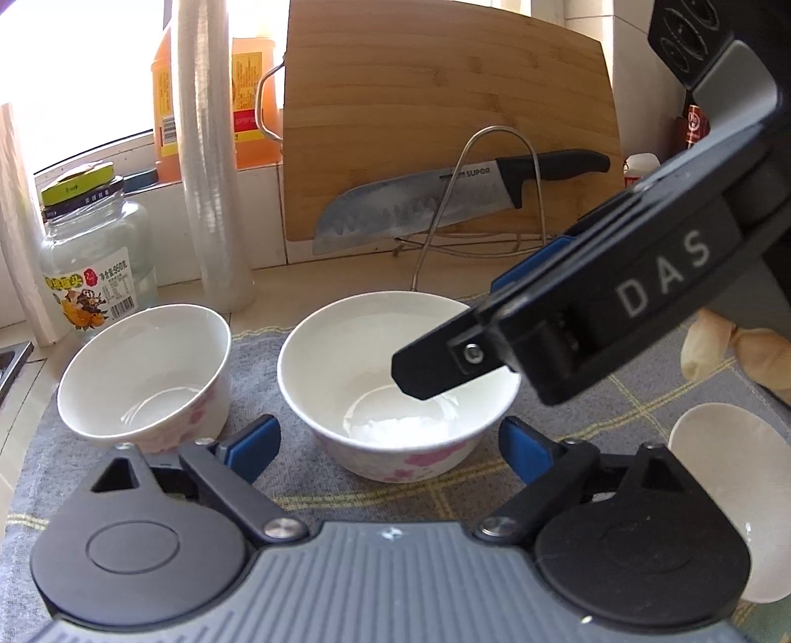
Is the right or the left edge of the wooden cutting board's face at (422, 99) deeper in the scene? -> Right
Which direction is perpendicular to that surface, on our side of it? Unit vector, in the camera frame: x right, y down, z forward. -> [0.19, 0.19, -0.96]
